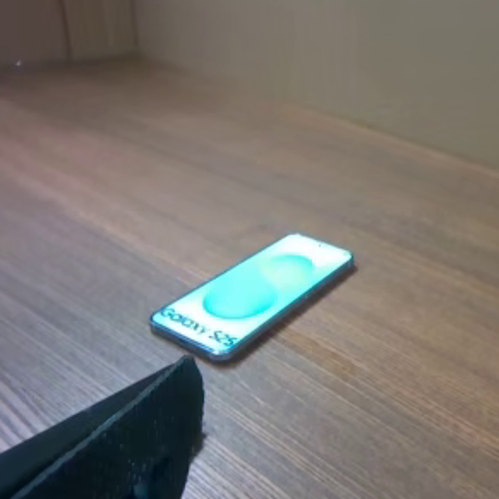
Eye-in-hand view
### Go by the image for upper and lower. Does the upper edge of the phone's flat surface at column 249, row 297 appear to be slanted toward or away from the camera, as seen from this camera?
Away from the camera

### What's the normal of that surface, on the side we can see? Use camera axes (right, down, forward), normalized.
(-0.06, -0.86, -0.51)

